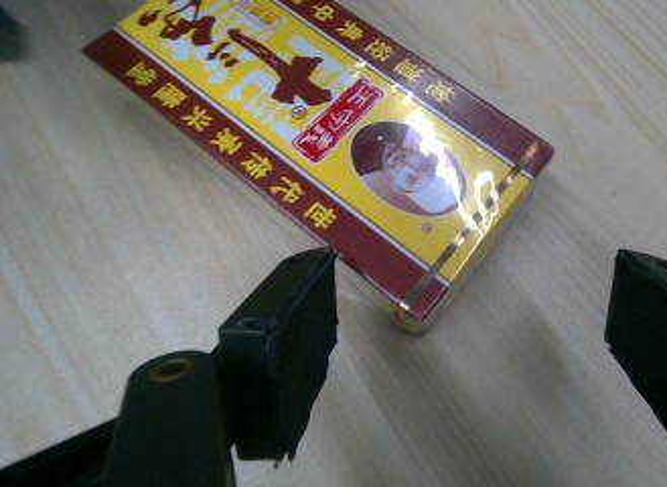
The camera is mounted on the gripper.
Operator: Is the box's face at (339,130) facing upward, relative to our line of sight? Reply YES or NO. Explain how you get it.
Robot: Normal (right, down, forward): (-0.15, -0.32, -0.93)
Result: YES
